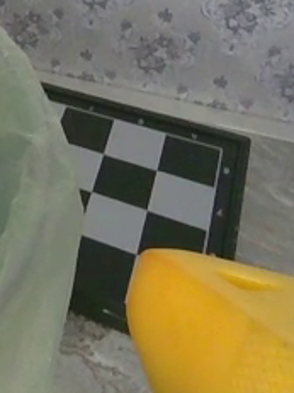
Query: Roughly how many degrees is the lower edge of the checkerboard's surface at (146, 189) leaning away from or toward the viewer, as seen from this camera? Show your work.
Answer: Normal (right, down, forward): [0.20, -0.57, -0.80]
Result: toward the viewer by 36 deg
